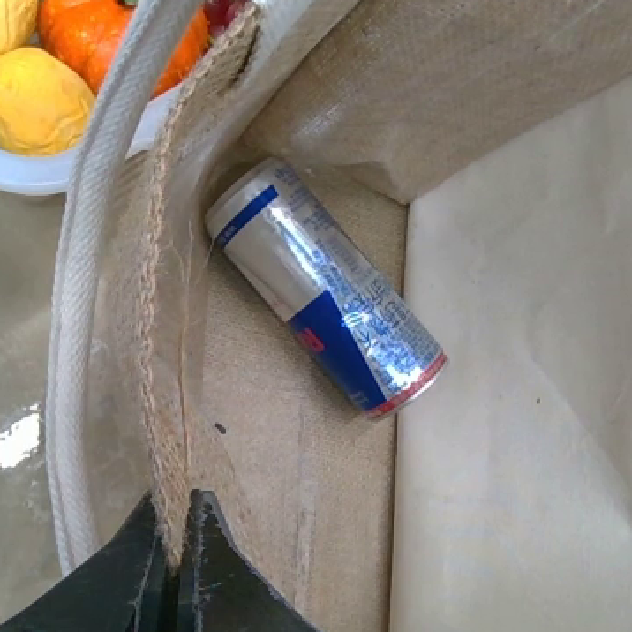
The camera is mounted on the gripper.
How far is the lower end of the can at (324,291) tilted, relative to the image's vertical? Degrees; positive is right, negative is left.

40

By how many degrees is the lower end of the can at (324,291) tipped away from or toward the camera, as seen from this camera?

Away from the camera by 3°

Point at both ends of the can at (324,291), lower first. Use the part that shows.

(413,398) and (234,183)

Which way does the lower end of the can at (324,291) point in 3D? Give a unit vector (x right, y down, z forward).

[0.64, 0.77, 0.07]

